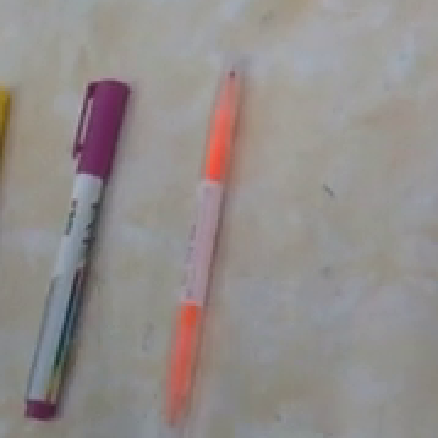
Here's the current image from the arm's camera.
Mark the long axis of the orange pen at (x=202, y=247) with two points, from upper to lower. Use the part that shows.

(x=233, y=64) and (x=173, y=425)

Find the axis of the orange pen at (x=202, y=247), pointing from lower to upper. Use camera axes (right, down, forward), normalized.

[0.17, -0.95, 0.28]

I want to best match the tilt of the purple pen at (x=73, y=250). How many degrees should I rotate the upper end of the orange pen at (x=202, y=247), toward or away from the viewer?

Turn it 1 deg toward the viewer.

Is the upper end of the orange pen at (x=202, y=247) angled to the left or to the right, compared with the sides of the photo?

Right.

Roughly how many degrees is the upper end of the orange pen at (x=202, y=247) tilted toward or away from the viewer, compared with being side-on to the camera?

15 deg away.

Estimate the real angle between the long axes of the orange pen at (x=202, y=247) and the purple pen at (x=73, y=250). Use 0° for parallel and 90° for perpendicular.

2 deg.

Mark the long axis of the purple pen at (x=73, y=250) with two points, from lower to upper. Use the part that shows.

(x=38, y=419) and (x=111, y=78)

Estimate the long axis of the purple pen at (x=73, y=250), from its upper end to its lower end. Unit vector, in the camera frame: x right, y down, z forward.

[-0.20, 0.94, -0.26]

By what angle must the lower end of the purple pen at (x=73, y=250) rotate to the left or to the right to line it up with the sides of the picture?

Turn it 12 deg right.

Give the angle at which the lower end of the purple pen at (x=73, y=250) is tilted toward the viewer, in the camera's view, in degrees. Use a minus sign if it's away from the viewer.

12

